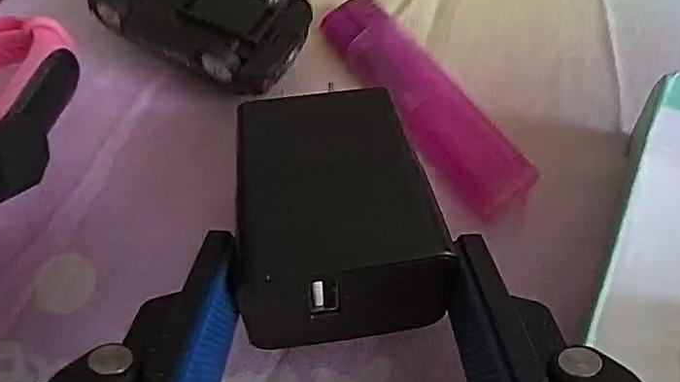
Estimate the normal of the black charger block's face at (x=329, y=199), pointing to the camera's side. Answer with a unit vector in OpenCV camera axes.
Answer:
(-0.09, -0.62, -0.77)
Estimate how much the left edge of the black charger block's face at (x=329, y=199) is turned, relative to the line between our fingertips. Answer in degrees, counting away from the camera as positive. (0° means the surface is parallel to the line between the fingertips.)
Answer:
6
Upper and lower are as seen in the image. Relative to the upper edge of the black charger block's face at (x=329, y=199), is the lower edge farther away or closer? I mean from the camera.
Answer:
closer
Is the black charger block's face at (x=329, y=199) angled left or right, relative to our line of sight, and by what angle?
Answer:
8 degrees left
